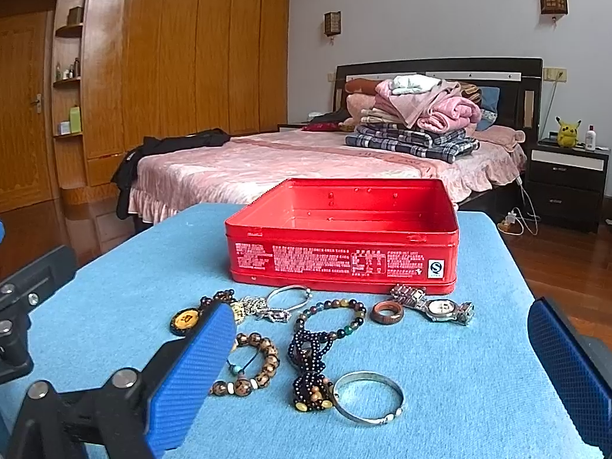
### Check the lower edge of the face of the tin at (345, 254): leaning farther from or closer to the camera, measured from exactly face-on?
farther

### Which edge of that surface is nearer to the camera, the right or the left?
right

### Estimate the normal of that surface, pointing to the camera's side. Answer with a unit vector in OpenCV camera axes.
x=-0.27, y=0.33, z=-0.90

